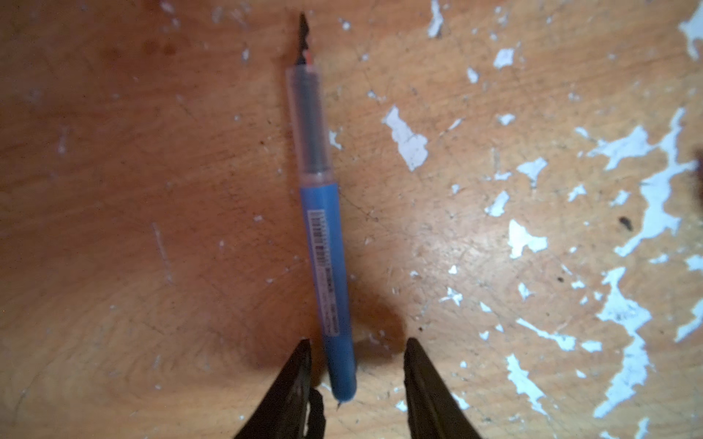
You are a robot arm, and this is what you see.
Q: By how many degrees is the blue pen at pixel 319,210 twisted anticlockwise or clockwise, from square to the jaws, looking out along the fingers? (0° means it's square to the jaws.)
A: Anticlockwise by 7 degrees.
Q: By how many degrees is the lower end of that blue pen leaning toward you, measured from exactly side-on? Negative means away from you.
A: -14
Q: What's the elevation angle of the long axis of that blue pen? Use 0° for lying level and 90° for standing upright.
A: 4 degrees.
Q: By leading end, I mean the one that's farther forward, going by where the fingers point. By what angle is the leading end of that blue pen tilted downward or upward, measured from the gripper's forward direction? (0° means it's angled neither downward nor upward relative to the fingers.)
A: Up by 74 degrees.
